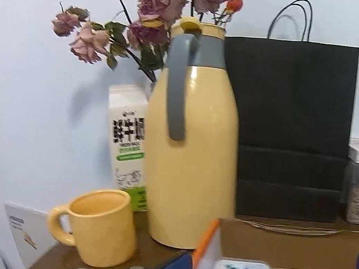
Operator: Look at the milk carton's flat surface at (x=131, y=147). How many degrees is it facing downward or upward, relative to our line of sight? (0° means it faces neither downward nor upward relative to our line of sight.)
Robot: Downward by 8°
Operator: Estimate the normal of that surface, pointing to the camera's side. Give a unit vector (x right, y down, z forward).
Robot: x=0.19, y=0.10, z=-0.98
